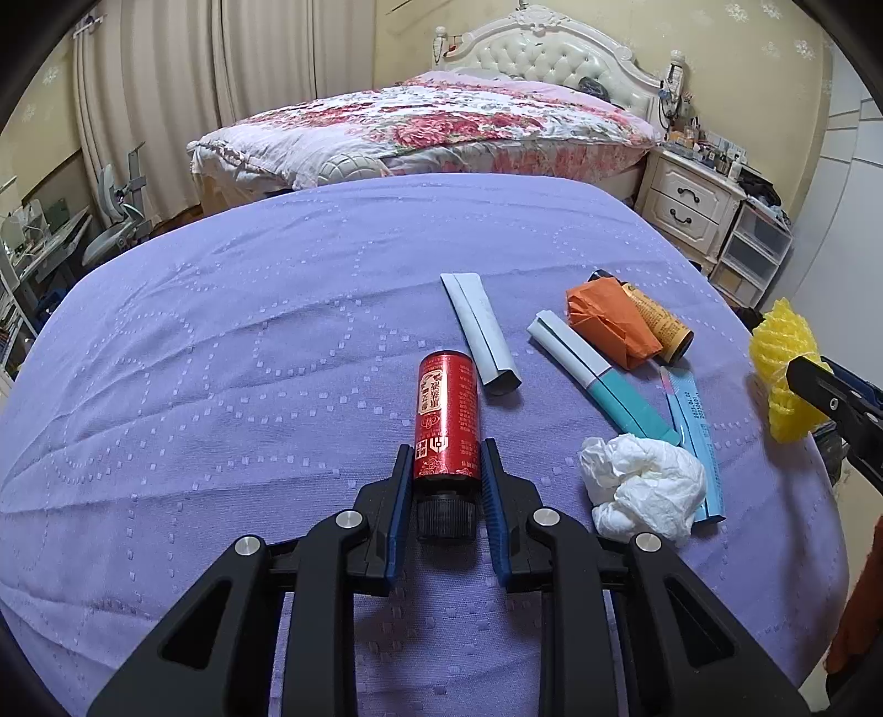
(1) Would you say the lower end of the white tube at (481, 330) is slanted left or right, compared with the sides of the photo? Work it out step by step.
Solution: Ends: lower (506, 393); upper (455, 267)
Result: Right
